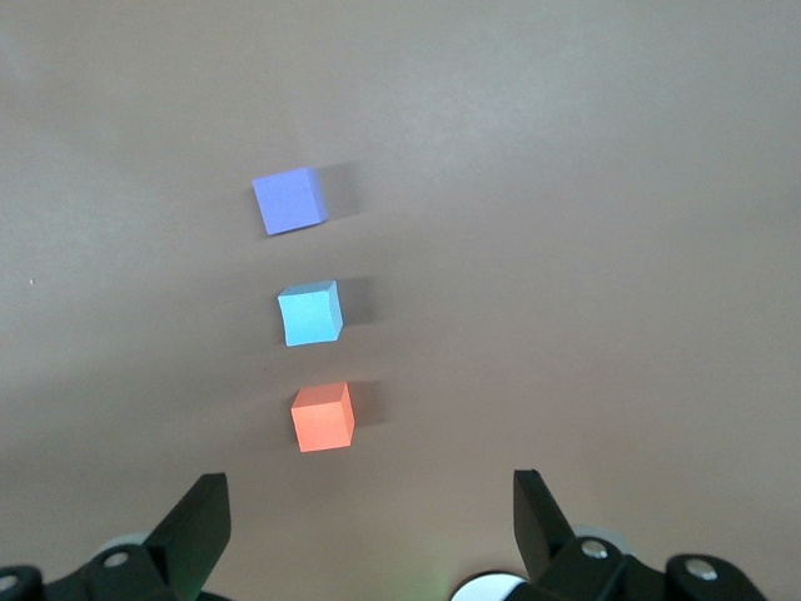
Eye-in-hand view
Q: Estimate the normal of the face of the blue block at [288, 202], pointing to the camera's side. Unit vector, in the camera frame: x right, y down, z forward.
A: (-0.03, 0.29, -0.96)
